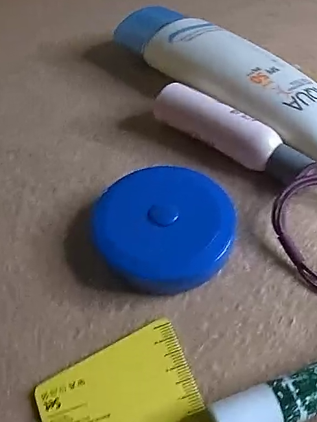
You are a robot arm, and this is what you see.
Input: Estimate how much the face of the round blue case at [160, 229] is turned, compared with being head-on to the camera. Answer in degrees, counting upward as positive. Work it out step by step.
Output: Normal (right, down, forward): (-0.06, -0.57, -0.82)
Result: 32
